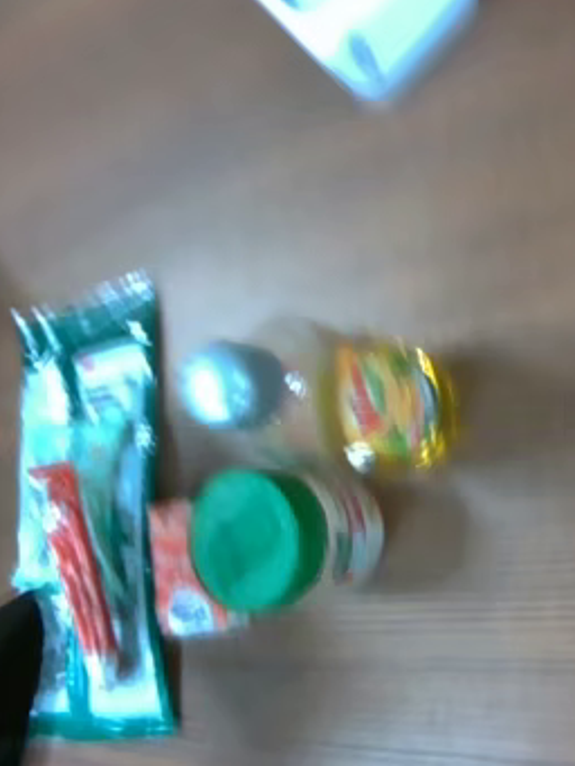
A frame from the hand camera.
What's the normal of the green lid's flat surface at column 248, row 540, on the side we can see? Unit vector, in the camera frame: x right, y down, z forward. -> x=-0.58, y=-0.07, z=-0.81
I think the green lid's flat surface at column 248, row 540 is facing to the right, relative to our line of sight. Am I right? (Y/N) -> N
